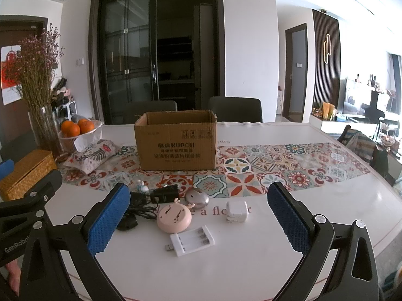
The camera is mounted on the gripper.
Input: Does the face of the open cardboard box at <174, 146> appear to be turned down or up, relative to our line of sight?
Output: down
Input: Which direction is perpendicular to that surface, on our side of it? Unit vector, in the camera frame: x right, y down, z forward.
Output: [-0.04, 0.49, -0.87]
